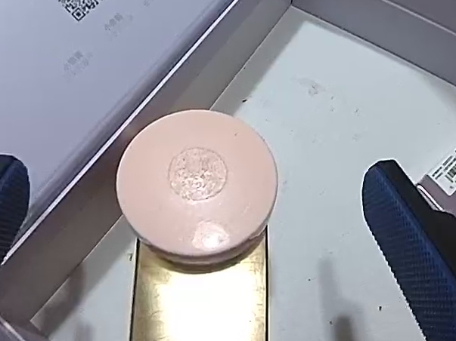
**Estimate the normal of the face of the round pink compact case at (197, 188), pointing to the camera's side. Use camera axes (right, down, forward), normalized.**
x=0.03, y=-0.36, z=-0.93

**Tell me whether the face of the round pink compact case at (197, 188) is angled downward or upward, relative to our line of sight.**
Up.

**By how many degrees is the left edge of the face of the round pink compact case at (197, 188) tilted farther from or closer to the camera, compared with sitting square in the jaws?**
Farther by 3°.

